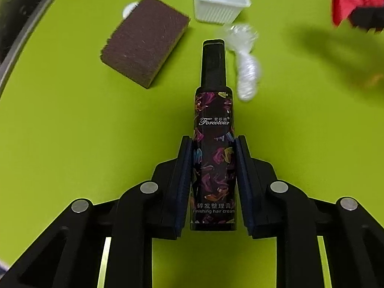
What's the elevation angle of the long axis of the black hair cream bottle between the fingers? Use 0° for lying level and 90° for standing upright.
8 degrees
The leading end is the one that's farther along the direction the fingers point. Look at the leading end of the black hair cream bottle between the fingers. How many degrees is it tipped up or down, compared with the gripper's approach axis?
38 degrees up
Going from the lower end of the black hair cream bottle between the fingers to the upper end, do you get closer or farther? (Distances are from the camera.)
farther
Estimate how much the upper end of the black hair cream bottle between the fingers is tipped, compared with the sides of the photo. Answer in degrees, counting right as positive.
1
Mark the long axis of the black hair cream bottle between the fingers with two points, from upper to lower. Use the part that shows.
(214, 39) and (212, 231)
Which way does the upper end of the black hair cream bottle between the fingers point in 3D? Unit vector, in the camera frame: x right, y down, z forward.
x=0.05, y=-0.93, z=0.37
